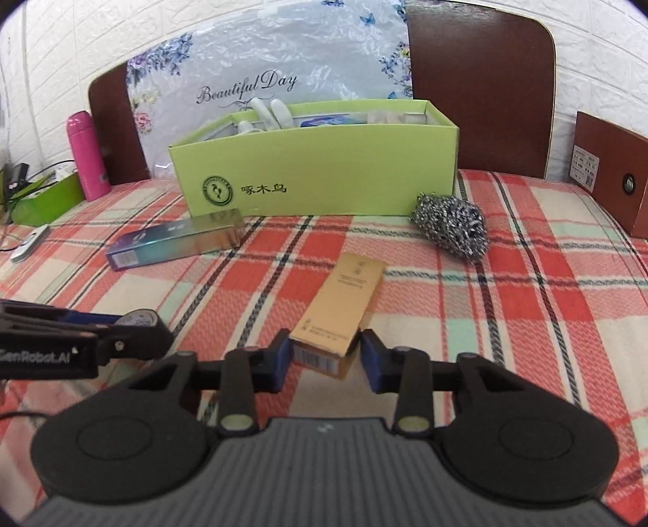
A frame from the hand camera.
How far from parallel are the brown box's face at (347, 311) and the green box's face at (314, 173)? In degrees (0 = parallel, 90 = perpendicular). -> 86°
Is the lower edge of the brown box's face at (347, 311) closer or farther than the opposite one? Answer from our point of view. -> closer
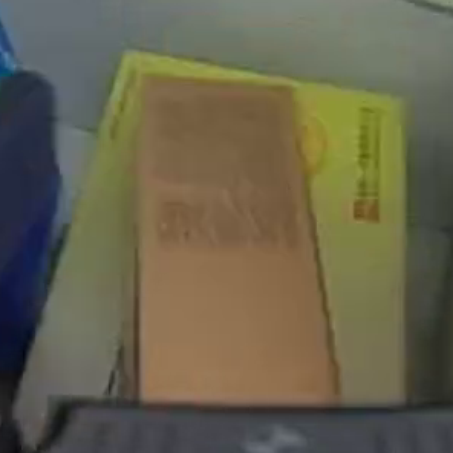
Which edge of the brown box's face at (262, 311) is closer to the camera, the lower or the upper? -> lower
